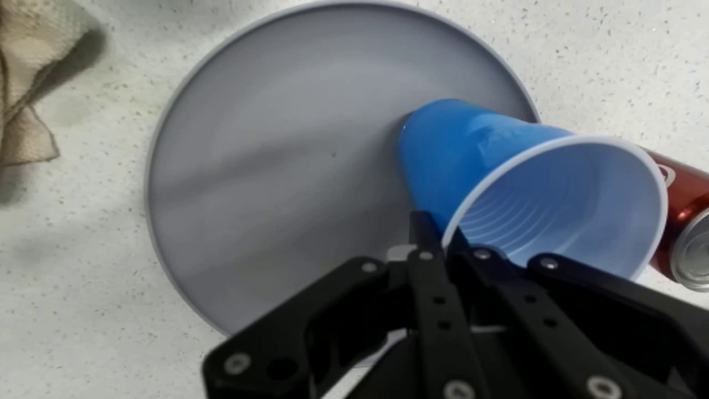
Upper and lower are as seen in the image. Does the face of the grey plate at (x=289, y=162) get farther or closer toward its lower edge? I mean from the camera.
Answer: farther
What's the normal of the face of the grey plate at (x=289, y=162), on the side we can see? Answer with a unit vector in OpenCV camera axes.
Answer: [0.11, 0.42, -0.90]
